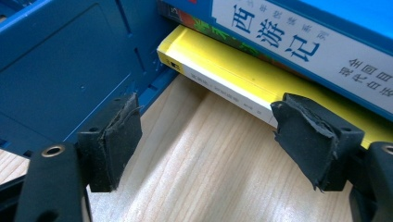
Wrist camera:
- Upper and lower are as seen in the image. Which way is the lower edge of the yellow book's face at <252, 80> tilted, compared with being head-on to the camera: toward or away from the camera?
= Toward the camera.
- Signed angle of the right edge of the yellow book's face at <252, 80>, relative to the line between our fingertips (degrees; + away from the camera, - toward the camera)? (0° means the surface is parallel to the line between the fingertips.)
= -1
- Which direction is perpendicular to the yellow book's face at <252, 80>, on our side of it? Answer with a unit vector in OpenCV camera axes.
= (-0.03, -0.44, -0.90)
